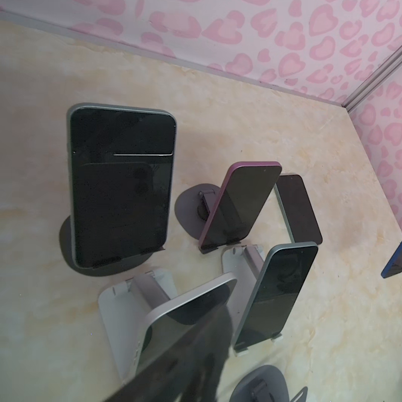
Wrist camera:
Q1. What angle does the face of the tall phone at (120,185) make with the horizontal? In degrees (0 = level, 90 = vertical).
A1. 55 degrees

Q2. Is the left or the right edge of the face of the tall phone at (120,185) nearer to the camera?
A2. left

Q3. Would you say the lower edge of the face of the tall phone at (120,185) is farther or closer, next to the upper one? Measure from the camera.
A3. farther

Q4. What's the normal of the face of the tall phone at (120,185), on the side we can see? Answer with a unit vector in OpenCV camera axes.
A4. x=0.40, y=0.50, z=-0.77

